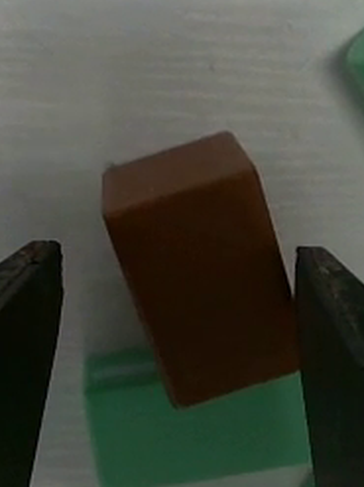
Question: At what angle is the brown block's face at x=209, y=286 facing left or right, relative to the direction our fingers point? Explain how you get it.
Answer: Normal (right, down, forward): [0.11, 0.41, -0.90]
Fingers: [0.02, -0.83, 0.56]
Result: right by 10 degrees

